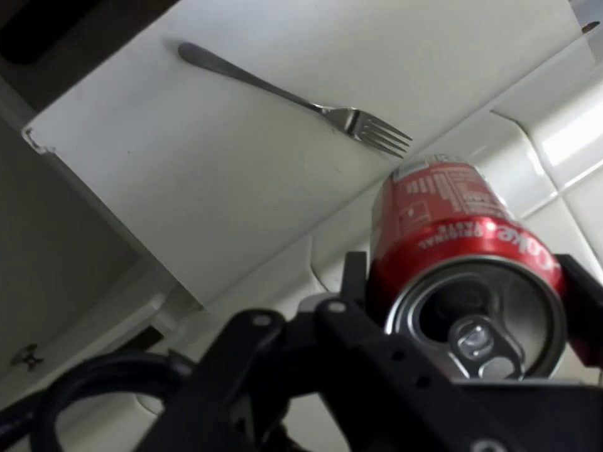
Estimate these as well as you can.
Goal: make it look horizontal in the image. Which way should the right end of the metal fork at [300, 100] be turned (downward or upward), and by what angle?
turn it upward by 23 degrees

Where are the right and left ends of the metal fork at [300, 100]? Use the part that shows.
[408, 147] and [178, 47]

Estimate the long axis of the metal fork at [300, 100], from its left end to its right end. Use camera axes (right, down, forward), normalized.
x=0.93, y=0.36, z=0.04

